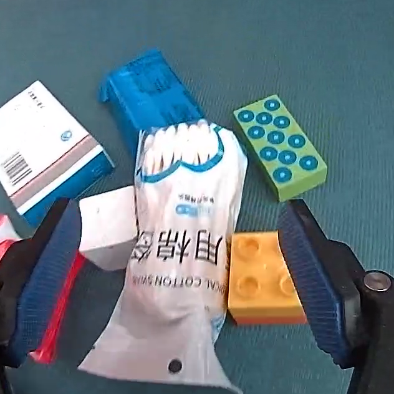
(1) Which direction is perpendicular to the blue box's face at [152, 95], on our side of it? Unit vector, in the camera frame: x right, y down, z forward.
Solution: [-0.07, -0.55, -0.83]
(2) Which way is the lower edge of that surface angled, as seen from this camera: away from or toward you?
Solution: Toward.
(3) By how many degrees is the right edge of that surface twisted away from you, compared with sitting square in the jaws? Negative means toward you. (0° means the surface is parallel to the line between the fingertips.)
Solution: -7
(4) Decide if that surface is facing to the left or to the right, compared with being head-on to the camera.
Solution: Left.
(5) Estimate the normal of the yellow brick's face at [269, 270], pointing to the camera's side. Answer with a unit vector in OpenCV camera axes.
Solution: [-0.14, -0.40, -0.90]
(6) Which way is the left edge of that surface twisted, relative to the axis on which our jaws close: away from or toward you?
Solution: Away.
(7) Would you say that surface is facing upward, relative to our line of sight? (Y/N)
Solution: Y
